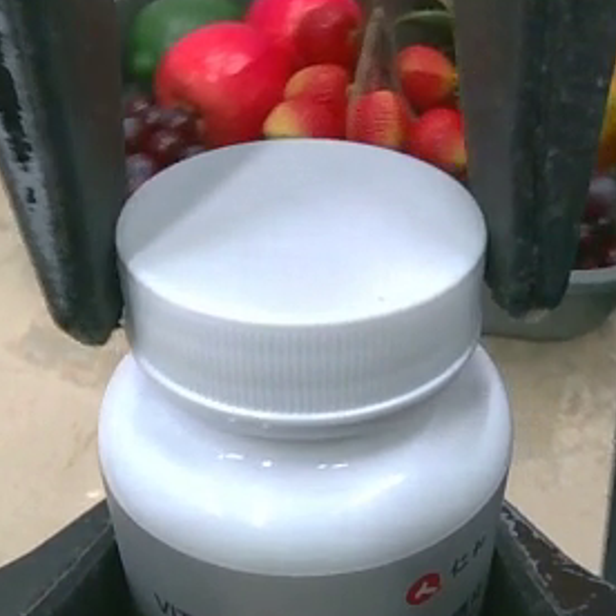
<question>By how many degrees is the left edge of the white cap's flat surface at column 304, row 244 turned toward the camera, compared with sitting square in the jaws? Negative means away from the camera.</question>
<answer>1</answer>
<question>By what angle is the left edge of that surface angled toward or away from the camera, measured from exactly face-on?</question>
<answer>away from the camera by 1°</answer>
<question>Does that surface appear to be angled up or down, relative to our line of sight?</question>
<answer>up</answer>
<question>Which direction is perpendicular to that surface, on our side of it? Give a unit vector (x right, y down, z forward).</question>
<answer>x=-0.01, y=-0.81, z=-0.59</answer>
